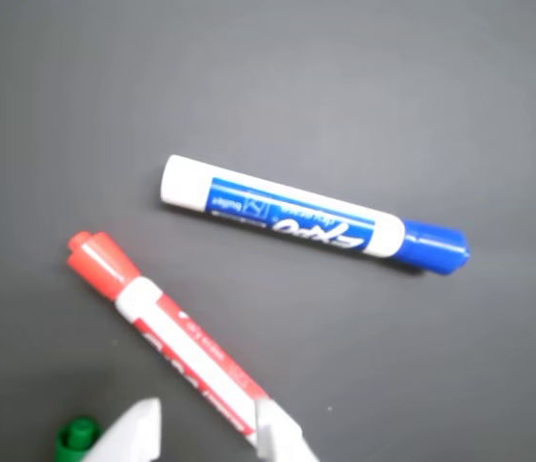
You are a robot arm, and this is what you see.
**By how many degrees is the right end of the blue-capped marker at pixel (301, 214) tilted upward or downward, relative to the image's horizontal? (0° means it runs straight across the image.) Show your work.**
Ends: right (468, 258); left (162, 177)
Result: down by 15 deg

